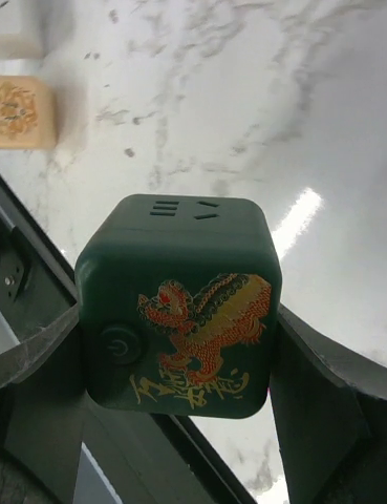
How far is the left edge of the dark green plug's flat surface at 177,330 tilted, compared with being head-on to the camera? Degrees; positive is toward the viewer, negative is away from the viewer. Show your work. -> Normal (right, down, forward): (-0.04, 0.38, -0.93)
Result: -5
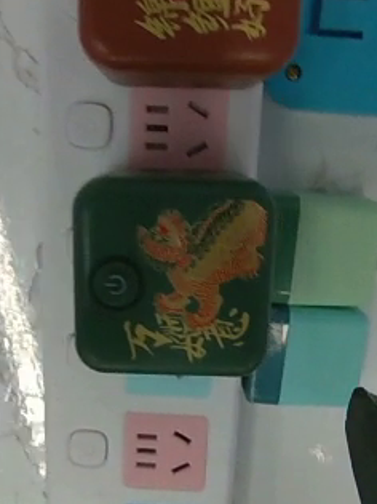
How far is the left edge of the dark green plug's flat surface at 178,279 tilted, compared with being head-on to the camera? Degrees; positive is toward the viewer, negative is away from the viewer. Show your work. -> Normal (right, down, forward): (-0.01, 0.18, -0.98)
Result: -2
